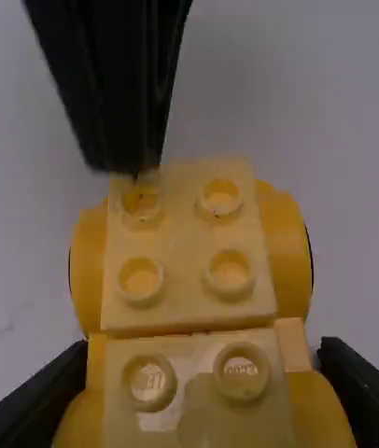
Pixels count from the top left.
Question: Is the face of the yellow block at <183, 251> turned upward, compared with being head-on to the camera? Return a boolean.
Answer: True

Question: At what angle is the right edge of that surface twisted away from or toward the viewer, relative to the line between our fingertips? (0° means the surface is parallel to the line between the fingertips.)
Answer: 2 deg toward the viewer

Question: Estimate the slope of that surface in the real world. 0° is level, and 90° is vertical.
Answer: 2 deg

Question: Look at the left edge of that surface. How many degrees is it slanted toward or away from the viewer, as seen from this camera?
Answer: 6 deg away from the viewer

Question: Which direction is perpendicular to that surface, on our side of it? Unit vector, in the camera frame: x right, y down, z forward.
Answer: x=-0.08, y=-0.45, z=-0.89

